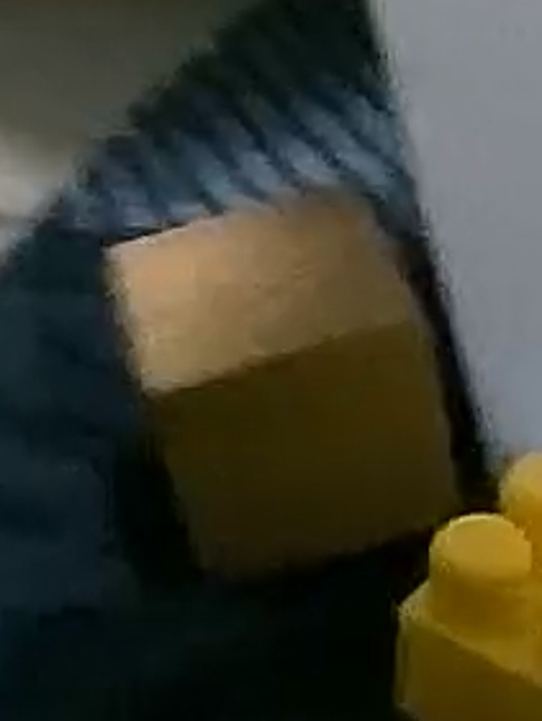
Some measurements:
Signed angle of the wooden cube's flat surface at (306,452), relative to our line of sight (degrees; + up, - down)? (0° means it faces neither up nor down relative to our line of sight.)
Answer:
-34
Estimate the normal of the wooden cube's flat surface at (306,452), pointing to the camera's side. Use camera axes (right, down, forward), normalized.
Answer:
(0.13, 0.51, -0.85)
